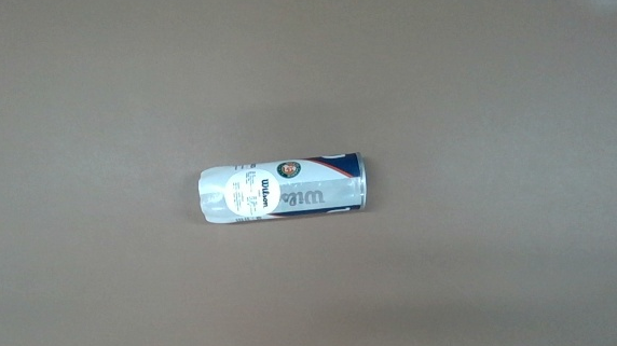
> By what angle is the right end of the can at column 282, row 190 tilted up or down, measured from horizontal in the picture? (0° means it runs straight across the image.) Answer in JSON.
{"direction": "up", "degrees": 7}
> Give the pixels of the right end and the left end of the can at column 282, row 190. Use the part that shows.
column 365, row 180 and column 200, row 201
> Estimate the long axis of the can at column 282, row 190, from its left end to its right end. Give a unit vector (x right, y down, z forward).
[0.99, -0.12, 0.04]
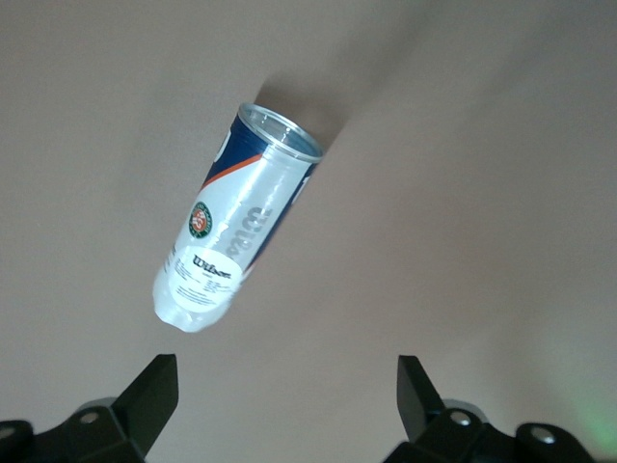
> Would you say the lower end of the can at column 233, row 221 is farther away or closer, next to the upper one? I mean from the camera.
Farther away.
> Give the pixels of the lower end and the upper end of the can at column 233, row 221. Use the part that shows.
column 180, row 329 and column 286, row 118
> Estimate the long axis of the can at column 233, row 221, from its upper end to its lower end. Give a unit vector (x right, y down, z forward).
[-0.48, 0.77, 0.42]
